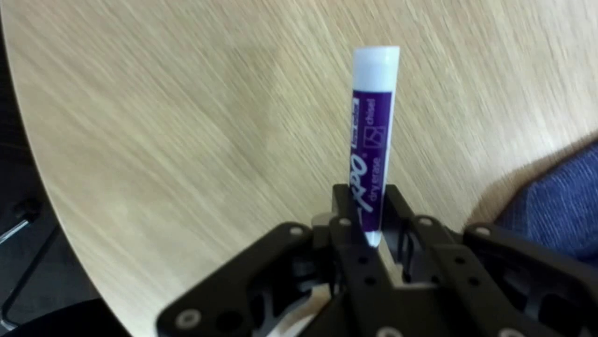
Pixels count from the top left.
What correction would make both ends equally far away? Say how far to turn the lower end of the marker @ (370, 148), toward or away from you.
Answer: Turn it 22° toward me
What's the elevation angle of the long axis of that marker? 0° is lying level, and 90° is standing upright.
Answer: 1°
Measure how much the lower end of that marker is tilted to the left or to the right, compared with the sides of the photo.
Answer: 3° left
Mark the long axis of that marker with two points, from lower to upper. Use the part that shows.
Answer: (366, 246) and (375, 46)
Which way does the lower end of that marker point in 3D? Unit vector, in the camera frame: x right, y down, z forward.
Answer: [0.04, 0.92, 0.40]
